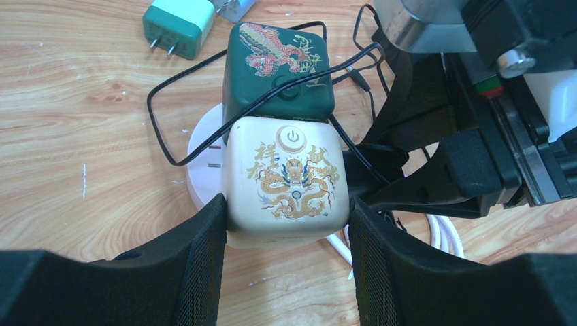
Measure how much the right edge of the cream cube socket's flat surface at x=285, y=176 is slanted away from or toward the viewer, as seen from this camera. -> away from the viewer by 17°
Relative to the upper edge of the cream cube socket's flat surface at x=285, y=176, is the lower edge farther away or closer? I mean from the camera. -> closer
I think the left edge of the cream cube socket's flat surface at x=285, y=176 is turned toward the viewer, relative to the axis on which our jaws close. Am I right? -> yes
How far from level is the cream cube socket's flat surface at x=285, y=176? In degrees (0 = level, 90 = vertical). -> 2°
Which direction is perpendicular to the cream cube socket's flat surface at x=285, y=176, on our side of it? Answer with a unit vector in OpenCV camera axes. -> [0.29, -0.35, -0.89]
